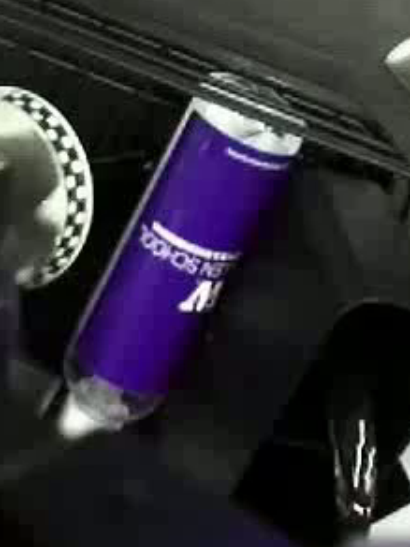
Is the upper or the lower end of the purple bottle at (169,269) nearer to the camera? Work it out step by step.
Ends: lower (82,431); upper (253,113)
Axis, upper to lower (right, down, forward): (-0.45, 0.81, 0.38)
Result: the upper end
